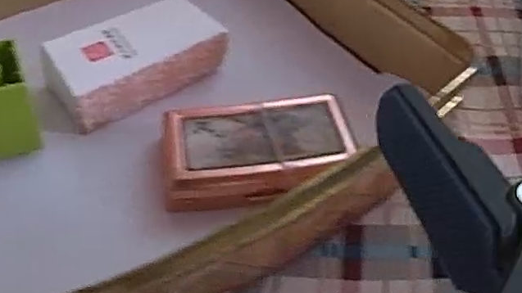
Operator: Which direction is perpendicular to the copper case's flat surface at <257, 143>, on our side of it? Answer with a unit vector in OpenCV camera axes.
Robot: [0.07, -0.63, -0.78]
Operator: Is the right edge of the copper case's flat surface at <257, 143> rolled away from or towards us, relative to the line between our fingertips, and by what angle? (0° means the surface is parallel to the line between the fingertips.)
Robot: 3 degrees towards
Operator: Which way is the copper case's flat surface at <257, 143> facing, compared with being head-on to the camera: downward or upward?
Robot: up
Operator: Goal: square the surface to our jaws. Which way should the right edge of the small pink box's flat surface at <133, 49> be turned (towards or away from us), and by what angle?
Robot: turn it 3 degrees away from us
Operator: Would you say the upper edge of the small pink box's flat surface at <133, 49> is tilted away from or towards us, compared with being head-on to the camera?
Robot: away
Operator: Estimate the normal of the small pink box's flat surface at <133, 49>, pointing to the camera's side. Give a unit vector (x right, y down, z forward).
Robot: [0.09, -0.61, -0.79]
